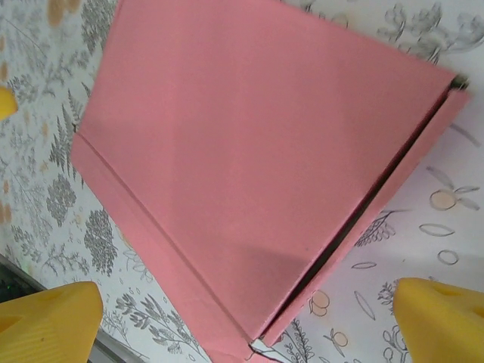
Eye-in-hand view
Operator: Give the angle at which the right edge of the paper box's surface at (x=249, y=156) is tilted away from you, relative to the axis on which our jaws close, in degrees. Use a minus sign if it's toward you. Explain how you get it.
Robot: Normal (right, down, forward): x=-0.57, y=-0.01, z=-0.82
Line between the fingertips: x=1.00, y=-0.02, z=-0.01
Result: -34
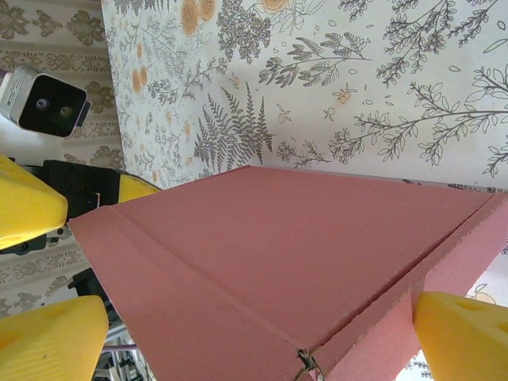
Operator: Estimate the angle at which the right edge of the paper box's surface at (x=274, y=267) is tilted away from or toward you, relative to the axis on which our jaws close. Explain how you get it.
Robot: Normal (right, down, forward): x=-0.14, y=-0.95, z=-0.30
Line between the fingertips: x=1.00, y=-0.02, z=-0.01
Result: Toward by 7 deg
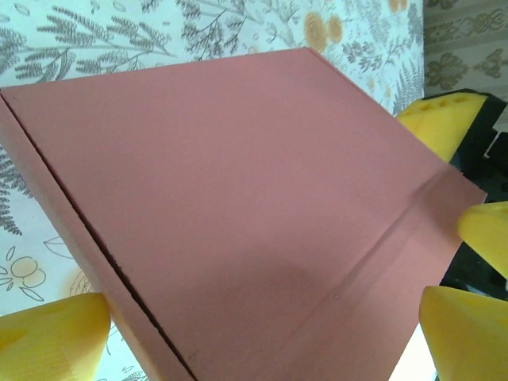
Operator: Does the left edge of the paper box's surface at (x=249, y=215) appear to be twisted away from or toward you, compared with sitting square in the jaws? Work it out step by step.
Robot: Normal (right, down, forward): x=0.35, y=-0.60, z=-0.72
Line between the fingertips: x=1.00, y=-0.02, z=-0.02
Result: Toward
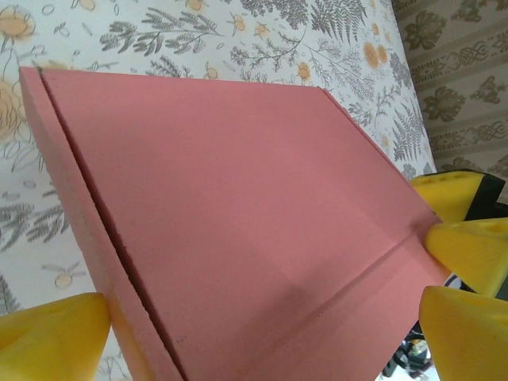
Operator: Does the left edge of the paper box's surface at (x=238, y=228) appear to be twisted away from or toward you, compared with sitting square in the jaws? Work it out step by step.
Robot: Normal (right, down, forward): x=0.48, y=-0.58, z=-0.66
Line between the fingertips: x=1.00, y=-0.02, z=-0.02
Result: Toward
